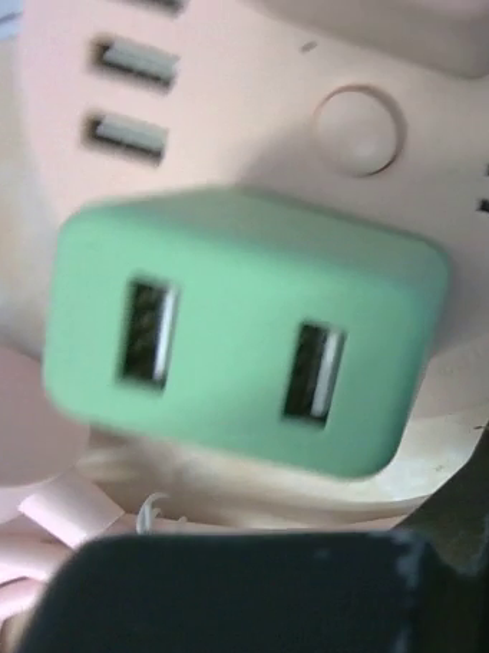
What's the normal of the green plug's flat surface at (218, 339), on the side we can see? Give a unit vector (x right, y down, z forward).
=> [-0.39, 0.19, -0.90]
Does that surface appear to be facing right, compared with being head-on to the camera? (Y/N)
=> N
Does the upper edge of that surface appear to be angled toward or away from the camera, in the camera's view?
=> Toward the camera.
